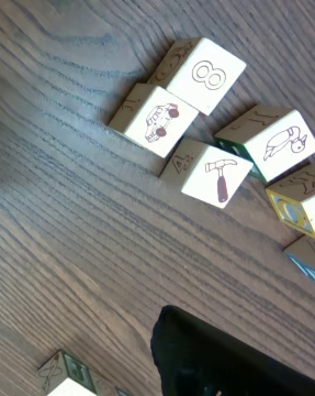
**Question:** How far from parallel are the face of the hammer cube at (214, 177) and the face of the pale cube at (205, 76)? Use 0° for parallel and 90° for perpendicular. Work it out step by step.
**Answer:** Normal (right, down, forward): [0.39, 0.33, -0.86]
Other normal: [0.42, 0.30, -0.86]
Result: 2°.

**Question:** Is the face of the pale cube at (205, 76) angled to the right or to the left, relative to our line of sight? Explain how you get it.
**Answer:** Normal (right, down, forward): [0.42, 0.30, -0.86]
Result: Right.

